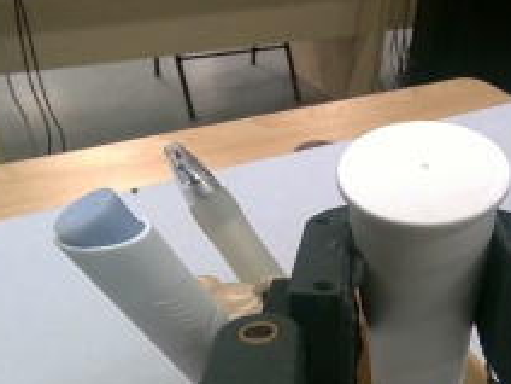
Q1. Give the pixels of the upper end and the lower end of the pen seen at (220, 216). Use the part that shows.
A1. (169, 143) and (267, 285)

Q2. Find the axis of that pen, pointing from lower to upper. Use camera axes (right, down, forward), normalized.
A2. x=-0.54, y=-0.83, z=-0.13

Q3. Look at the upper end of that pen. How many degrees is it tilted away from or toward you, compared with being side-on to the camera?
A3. 8° toward me

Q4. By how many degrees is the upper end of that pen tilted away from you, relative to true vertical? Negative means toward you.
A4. 27

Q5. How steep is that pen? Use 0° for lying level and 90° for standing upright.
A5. 51°

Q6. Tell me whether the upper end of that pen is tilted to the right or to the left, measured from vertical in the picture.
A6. To the left

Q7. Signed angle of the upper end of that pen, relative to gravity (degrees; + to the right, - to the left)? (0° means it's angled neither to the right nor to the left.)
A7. -32

